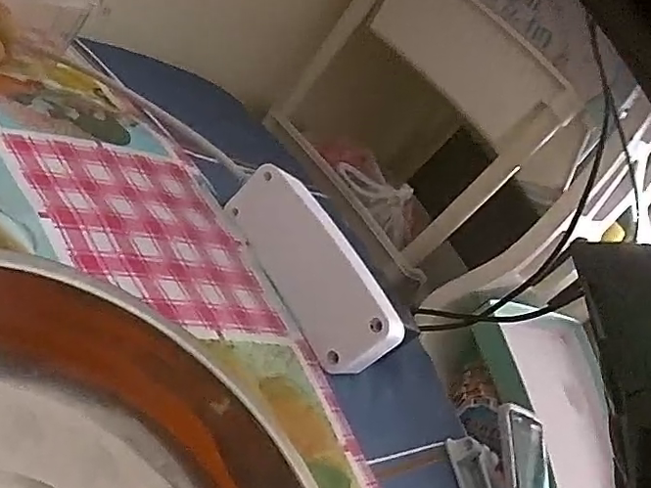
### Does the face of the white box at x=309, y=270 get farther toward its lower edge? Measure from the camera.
No

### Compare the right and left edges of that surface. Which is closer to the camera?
The right edge

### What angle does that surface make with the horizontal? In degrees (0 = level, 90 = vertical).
83°

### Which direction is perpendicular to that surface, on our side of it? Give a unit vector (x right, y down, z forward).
(-0.40, -0.17, -0.90)

